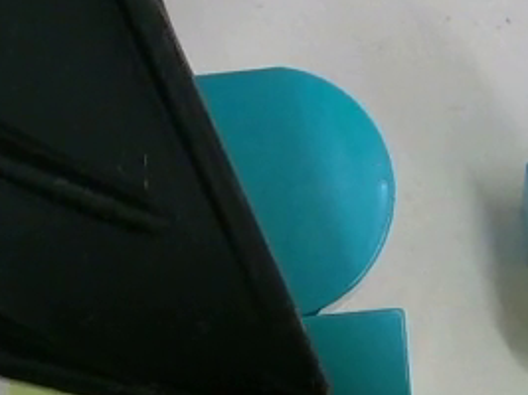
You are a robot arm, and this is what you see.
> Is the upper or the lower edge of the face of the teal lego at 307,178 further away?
Upper
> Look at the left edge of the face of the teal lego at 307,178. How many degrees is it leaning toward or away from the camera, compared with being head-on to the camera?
0°
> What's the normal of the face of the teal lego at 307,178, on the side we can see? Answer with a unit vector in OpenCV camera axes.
[-0.05, -0.25, -0.97]
